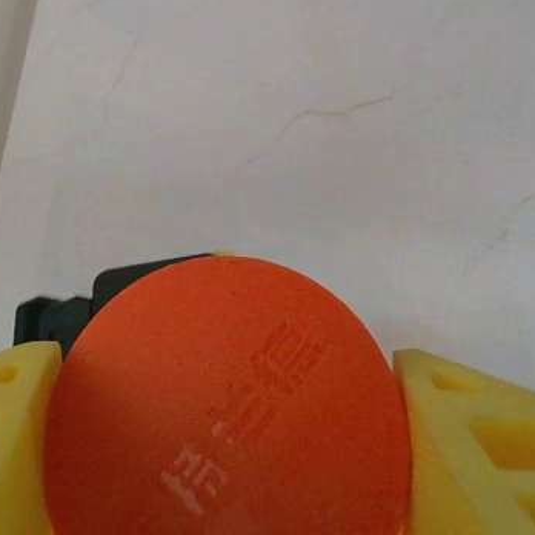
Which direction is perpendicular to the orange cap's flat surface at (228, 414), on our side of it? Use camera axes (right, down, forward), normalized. (0.05, -0.26, -0.96)
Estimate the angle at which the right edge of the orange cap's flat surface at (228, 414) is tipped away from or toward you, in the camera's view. 0°
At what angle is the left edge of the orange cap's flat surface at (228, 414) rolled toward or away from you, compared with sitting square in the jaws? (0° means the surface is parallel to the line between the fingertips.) 1° away
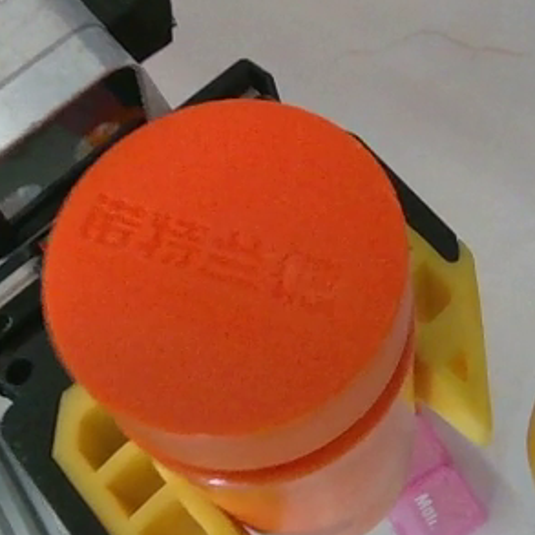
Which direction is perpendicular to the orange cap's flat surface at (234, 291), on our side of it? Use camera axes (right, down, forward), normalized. (-0.07, -0.39, -0.92)
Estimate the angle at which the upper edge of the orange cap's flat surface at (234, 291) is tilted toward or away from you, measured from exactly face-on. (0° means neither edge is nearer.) 21° away
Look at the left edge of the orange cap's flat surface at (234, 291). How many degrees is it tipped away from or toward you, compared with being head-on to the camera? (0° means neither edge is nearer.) 6° away
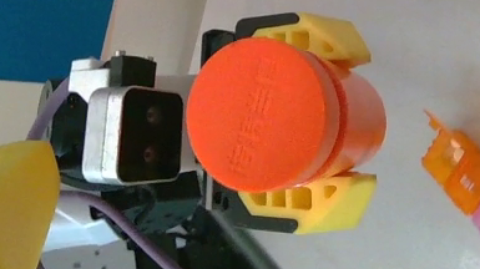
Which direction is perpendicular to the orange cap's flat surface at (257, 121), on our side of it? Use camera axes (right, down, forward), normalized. (-0.36, -0.07, -0.93)
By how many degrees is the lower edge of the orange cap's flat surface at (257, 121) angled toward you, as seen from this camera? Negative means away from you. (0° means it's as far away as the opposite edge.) 6
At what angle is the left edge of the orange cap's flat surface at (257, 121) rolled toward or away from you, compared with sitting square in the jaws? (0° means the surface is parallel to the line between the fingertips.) 17° away
